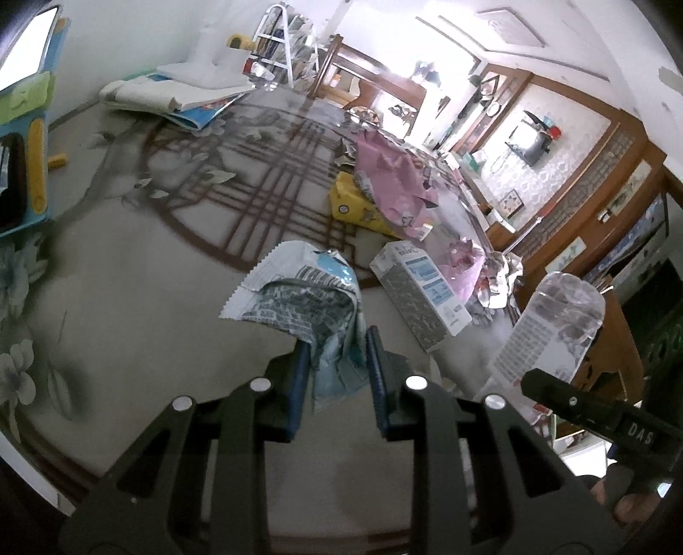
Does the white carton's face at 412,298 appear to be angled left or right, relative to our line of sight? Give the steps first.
Normal (right, down, forward): [-0.77, 0.22, -0.60]
Result: Left.
